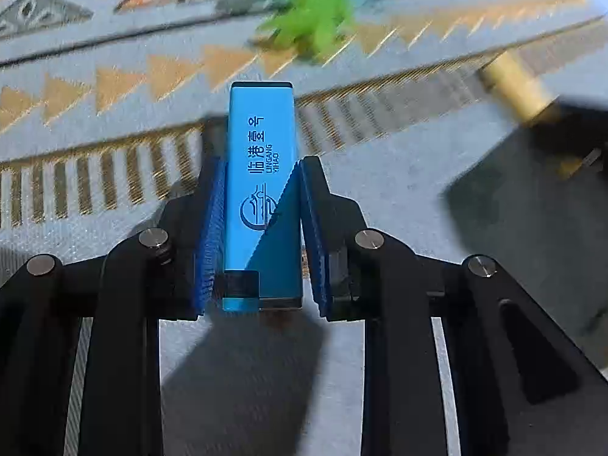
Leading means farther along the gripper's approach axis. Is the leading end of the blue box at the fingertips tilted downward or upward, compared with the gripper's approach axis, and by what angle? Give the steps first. Ends: upper 261,81; lower 264,311
Axis, lower to upper (right, down, forward): x=-0.06, y=-0.97, z=0.23
Fingers: x=-0.12, y=-0.63, z=0.76
Result: Upward by 37°.
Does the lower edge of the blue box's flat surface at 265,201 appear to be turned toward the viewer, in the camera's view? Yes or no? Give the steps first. Normal (right, down, forward): x=0.15, y=-0.24, z=-0.96
Result: Yes.
